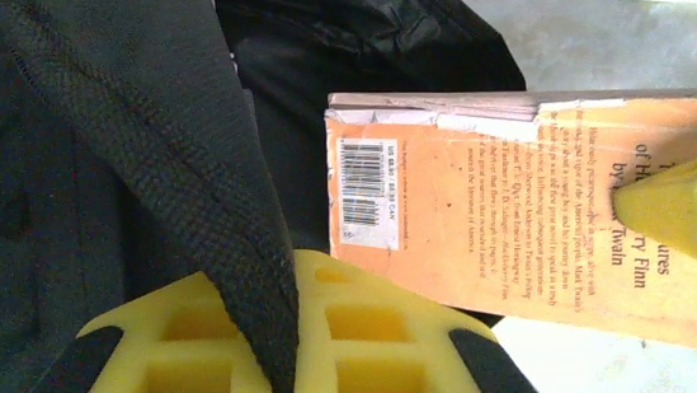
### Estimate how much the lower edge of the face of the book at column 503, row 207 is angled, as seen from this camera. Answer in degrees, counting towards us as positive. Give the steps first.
Normal (right, down, forward): (-0.32, 0.31, -0.89)
Result: -19

